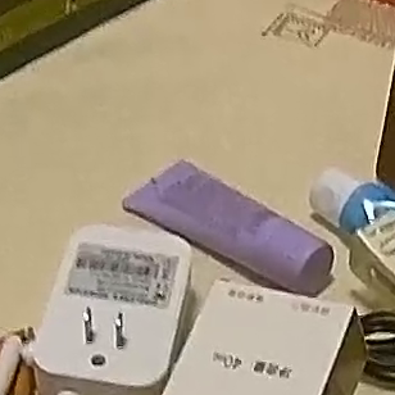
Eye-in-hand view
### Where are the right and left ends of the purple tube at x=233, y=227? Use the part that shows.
x=330, y=280 and x=136, y=176

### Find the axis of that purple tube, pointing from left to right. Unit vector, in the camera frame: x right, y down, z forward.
[0.67, 0.35, -0.65]

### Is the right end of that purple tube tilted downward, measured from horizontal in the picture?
Yes.

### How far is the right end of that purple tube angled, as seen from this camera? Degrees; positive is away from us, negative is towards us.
-39

